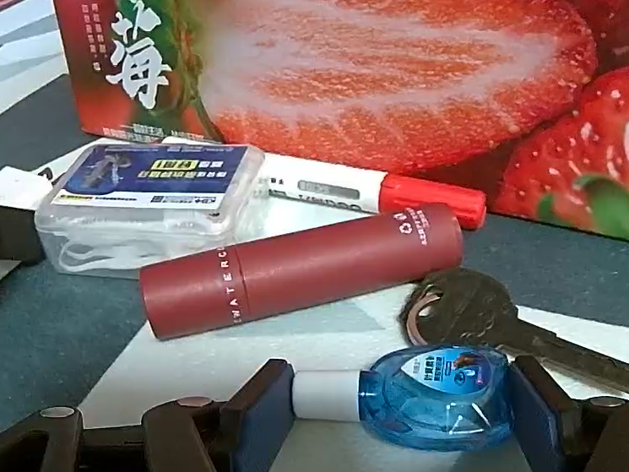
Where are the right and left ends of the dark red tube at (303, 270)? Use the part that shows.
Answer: (461, 231) and (144, 308)
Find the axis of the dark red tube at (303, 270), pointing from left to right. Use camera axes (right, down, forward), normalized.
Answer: x=0.97, y=-0.23, z=0.13
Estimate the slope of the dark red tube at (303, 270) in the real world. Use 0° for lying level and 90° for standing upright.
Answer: 1 deg
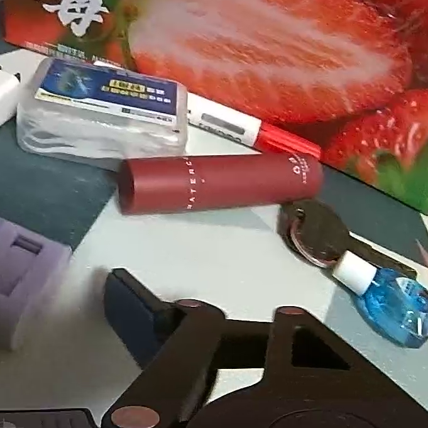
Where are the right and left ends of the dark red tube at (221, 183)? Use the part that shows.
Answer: (322, 175) and (118, 189)
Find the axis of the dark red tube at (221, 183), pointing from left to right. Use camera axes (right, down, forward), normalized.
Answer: x=0.88, y=-0.07, z=0.47
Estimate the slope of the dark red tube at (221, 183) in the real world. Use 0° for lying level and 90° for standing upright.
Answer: 0 deg
